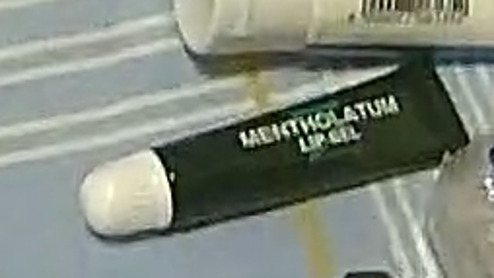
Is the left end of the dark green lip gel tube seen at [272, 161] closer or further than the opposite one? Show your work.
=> Ends: left [83, 219]; right [458, 100]
Axis, right to left (right, down, forward): [-0.86, 0.25, -0.44]
Result: Closer.
